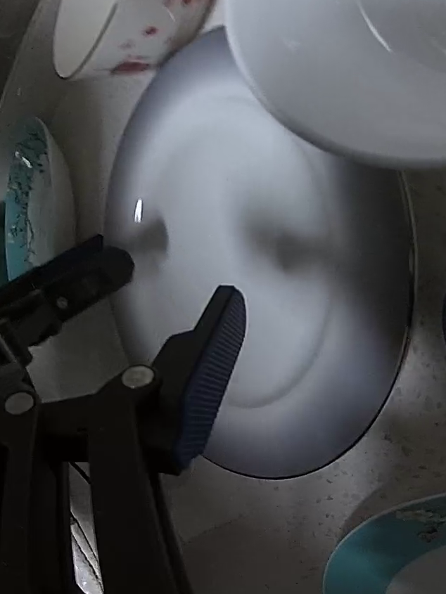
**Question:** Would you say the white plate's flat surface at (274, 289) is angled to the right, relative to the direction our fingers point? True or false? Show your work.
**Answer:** Normal (right, down, forward): [-0.78, 0.10, -0.62]
Fingers: [0.25, -0.50, 0.83]
Result: False.

